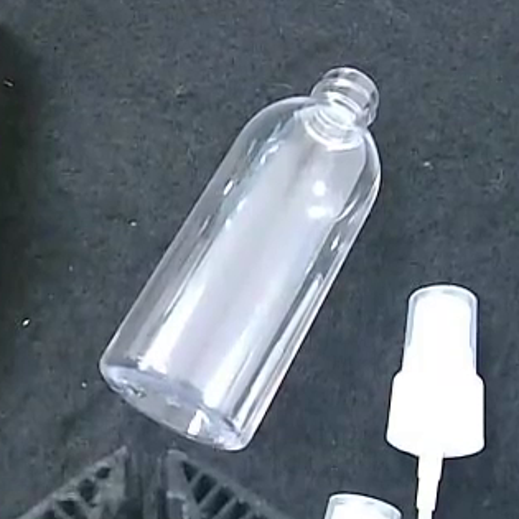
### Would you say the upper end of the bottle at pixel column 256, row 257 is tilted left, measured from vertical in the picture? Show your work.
Ends: upper column 360, row 73; lower column 162, row 424
Result: no

